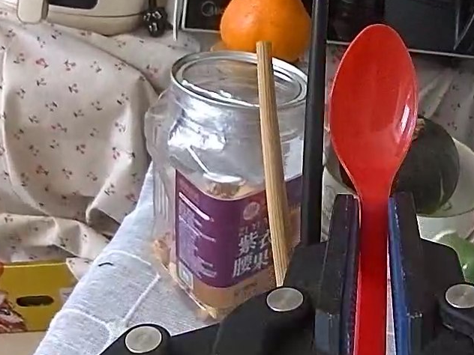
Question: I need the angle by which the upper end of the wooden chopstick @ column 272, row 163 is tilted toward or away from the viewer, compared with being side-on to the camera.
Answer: Toward by 9°

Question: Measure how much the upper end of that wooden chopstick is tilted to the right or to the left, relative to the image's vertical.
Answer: Left by 5°

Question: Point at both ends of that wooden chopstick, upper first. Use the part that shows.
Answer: column 263, row 40 and column 287, row 284

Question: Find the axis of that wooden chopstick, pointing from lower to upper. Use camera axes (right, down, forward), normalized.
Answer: [-0.10, -0.98, -0.17]

